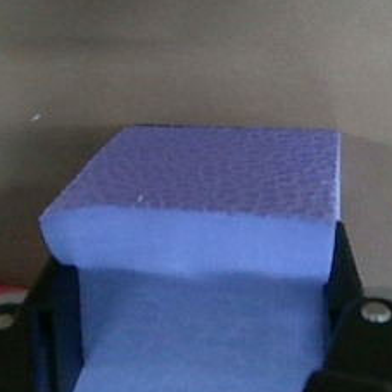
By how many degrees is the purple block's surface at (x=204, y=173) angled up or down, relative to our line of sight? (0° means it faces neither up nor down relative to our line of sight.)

up by 69°

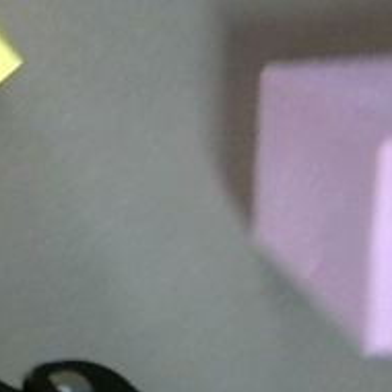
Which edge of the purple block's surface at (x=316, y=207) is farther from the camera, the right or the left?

the left edge

